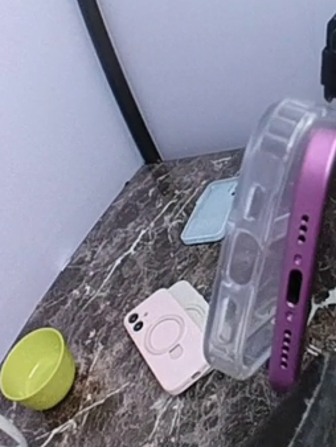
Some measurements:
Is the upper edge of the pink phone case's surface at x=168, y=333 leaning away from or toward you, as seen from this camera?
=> Away.
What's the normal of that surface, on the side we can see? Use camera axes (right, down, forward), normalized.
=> (-0.47, -0.73, -0.50)
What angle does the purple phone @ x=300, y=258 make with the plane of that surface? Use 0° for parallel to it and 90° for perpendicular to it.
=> 52°.
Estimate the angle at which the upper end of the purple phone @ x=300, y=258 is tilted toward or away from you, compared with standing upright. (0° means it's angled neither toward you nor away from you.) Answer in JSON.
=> {"direction": "away", "degrees": 16}
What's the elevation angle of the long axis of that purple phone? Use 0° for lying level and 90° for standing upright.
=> 54°.
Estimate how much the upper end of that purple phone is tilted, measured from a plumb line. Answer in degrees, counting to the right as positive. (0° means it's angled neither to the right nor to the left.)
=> 34
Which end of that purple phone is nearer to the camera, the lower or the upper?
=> The upper end.
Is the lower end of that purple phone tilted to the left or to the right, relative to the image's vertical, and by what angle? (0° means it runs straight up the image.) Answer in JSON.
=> {"direction": "left", "degrees": 9}
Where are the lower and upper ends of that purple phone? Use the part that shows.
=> x=282, y=391 and x=323, y=126
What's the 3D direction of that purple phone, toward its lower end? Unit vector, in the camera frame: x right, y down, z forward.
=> (-0.11, 0.95, 0.30)
